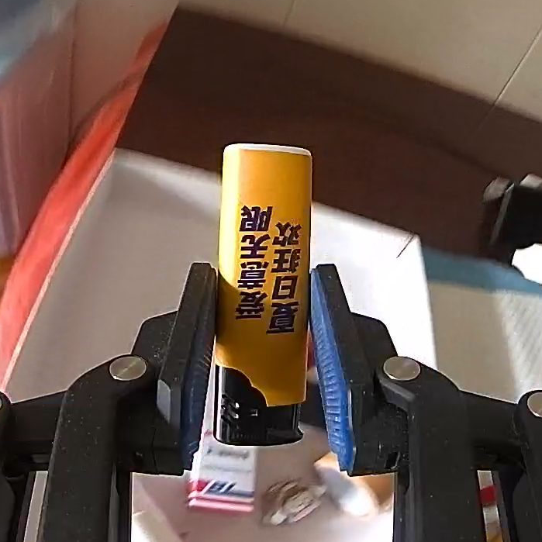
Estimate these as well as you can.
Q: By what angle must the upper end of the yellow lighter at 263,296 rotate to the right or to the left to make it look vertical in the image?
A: turn it left by 3°
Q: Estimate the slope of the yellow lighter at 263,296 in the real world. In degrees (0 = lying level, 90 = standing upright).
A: 37°
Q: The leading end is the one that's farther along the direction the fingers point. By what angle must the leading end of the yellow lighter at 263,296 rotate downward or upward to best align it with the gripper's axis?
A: turn it down by 65°
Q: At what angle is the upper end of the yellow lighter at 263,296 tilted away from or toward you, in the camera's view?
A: toward by 7°
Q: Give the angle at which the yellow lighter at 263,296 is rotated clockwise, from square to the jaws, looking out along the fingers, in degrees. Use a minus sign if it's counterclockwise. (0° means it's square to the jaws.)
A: 3
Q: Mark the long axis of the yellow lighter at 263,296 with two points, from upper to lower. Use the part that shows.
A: 270,144 and 254,446
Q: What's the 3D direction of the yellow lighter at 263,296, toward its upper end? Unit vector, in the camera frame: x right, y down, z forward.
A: [0.05, -1.00, -0.05]
